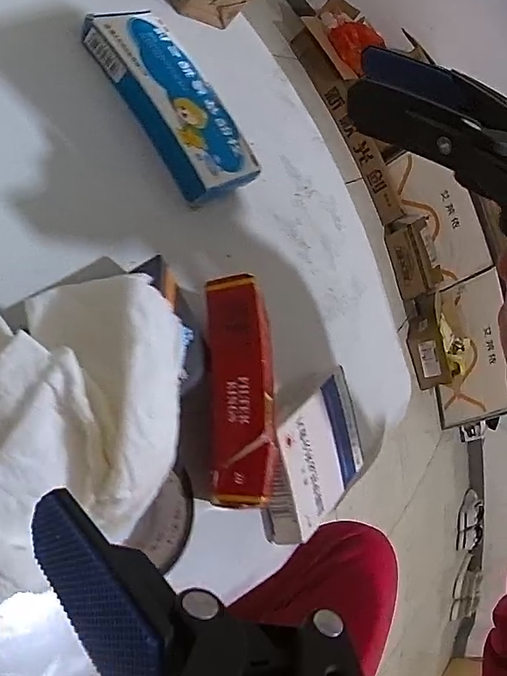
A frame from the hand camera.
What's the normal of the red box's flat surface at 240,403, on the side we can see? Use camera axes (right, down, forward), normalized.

[-0.08, -0.27, -0.96]

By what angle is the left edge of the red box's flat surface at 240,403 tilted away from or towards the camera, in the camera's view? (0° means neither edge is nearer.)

away by 5°

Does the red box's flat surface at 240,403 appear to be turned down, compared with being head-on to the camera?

no

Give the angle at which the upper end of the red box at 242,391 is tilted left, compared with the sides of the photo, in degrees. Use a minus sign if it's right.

2

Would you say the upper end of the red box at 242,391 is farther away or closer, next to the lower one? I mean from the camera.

farther away

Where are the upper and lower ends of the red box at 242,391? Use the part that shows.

231,275 and 240,507

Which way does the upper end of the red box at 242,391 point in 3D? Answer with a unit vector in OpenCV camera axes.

[-0.10, -0.95, 0.28]

